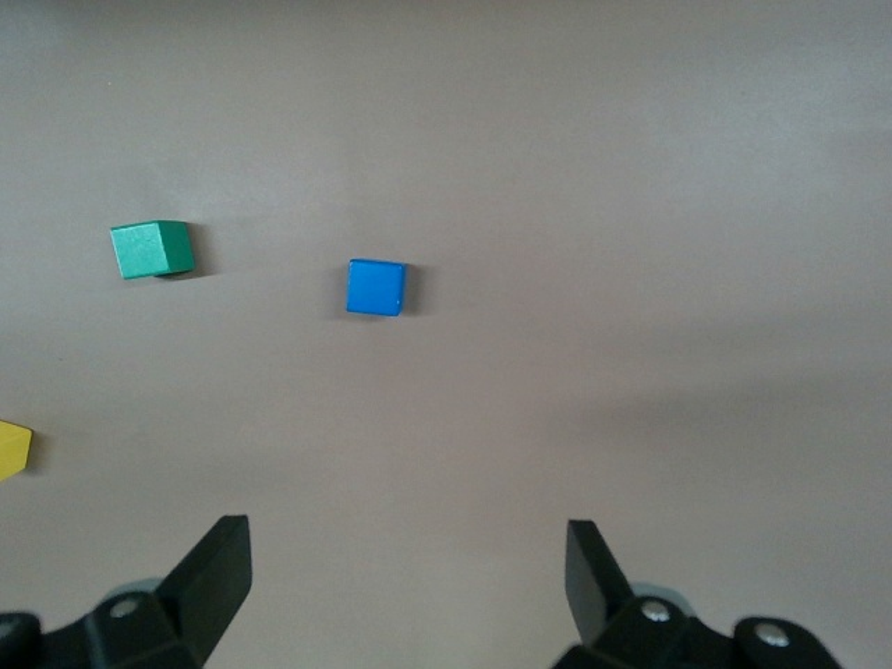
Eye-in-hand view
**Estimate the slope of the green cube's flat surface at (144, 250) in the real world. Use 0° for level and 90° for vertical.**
1 degree

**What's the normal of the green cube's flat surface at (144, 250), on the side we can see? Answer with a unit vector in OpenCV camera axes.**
x=-0.03, y=0.16, z=-0.99

